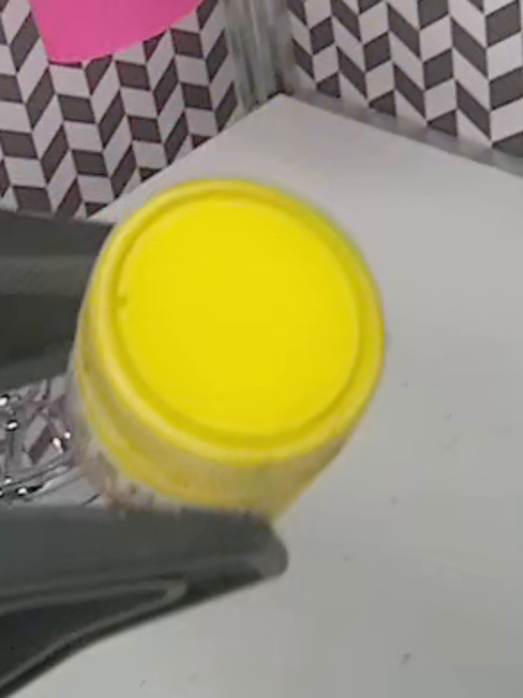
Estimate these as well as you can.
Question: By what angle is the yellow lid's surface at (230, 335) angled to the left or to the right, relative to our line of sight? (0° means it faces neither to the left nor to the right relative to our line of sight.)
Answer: 13 degrees to the right

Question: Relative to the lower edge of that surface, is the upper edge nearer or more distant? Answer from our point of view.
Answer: more distant

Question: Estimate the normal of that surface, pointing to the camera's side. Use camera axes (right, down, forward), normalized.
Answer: x=0.25, y=-0.25, z=-0.94

